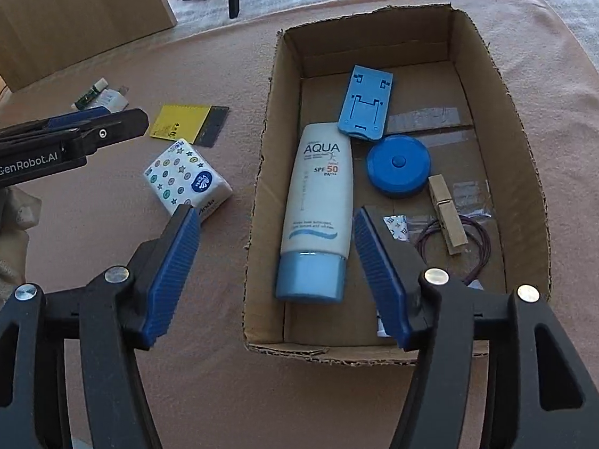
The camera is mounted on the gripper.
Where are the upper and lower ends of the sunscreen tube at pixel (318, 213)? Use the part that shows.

(327, 121) and (305, 303)

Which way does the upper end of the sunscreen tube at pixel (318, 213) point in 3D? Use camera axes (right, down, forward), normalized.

(0.14, -0.91, 0.39)

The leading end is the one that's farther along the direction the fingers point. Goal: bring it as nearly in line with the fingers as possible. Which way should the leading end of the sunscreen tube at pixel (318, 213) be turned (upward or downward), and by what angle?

Turn it 36° down

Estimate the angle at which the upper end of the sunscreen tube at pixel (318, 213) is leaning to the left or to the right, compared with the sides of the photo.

7° right

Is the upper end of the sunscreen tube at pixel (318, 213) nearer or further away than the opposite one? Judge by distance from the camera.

Further away

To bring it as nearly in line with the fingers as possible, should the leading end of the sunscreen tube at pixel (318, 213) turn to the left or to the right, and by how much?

Turn it 12° left

